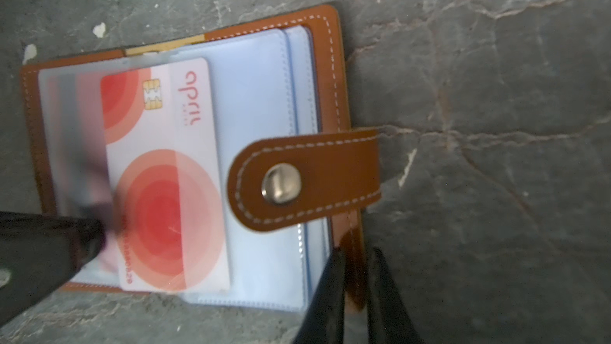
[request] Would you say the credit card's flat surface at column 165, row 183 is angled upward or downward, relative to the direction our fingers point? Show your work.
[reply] Normal (right, down, forward): [-0.41, 0.23, -0.88]
Fingers: [0.15, -0.63, 0.77]
Result: Upward
